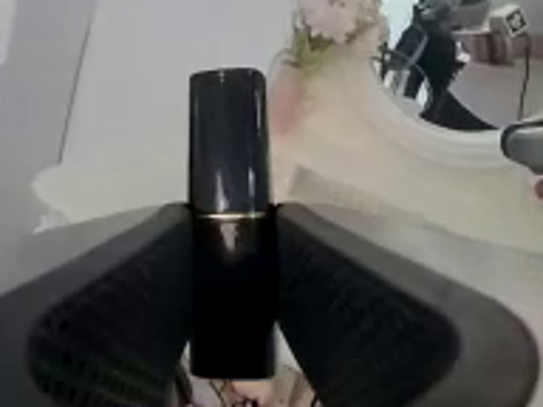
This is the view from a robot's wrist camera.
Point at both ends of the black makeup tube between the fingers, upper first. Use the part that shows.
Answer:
(227,69) and (238,378)
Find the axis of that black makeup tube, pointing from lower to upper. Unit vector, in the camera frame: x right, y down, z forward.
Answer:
[-0.05, -1.00, -0.04]
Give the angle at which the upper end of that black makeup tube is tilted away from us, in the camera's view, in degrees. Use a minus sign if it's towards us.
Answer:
-4
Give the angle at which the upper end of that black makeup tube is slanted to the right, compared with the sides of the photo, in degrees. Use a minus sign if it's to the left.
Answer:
-2
